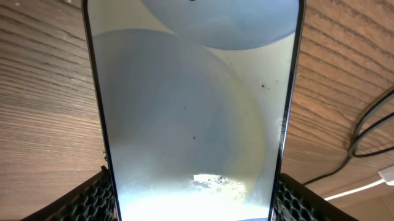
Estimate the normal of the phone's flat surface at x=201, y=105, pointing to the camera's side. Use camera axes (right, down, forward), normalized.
[0.03, 0.29, -0.96]
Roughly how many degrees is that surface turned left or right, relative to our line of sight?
right by 3 degrees
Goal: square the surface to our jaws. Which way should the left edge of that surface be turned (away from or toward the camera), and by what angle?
turn it away from the camera by 2 degrees
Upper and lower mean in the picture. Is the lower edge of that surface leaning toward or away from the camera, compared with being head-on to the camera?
away from the camera
